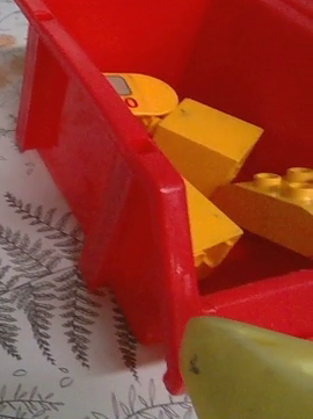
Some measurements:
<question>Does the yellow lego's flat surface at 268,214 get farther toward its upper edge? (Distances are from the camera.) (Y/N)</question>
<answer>N</answer>
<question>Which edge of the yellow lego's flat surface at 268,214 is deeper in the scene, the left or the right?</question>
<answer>left</answer>
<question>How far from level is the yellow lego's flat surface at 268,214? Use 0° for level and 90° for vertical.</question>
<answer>90 deg</answer>
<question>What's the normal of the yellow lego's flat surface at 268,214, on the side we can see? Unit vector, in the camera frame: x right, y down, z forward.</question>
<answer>x=-0.84, y=0.18, z=-0.52</answer>
